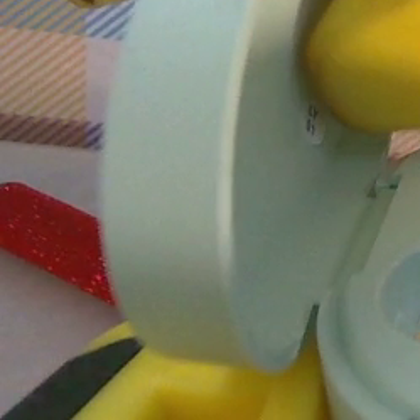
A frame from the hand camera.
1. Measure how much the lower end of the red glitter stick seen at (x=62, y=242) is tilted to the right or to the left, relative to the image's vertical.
right by 39 deg
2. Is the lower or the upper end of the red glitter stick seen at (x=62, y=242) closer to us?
lower
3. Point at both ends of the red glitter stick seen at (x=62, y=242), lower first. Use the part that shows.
(x=112, y=303) and (x=10, y=178)
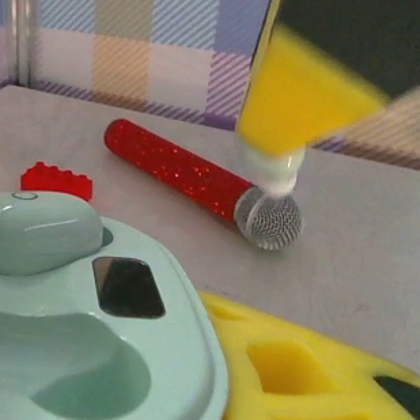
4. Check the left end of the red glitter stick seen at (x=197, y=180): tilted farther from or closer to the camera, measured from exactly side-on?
farther
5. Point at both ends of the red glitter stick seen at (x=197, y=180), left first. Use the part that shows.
(x=107, y=127) and (x=296, y=239)
